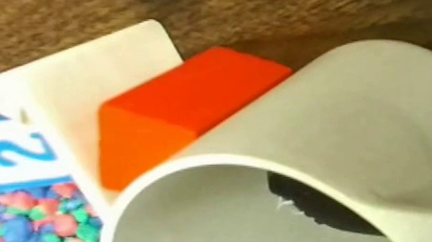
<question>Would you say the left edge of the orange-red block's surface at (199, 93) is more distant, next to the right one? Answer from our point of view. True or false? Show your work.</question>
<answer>Normal (right, down, forward): [0.09, -0.88, -0.47]
Result: False.</answer>
